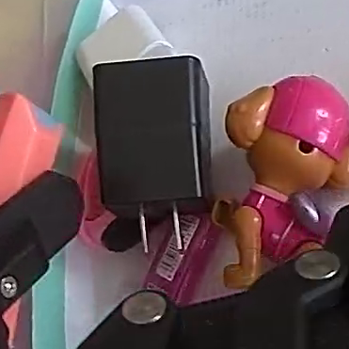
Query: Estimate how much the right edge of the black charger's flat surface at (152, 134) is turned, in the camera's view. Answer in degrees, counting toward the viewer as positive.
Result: 15
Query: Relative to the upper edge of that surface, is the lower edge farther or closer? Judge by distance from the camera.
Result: closer
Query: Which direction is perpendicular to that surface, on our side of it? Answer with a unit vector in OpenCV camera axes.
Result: x=-0.22, y=-0.19, z=-0.96
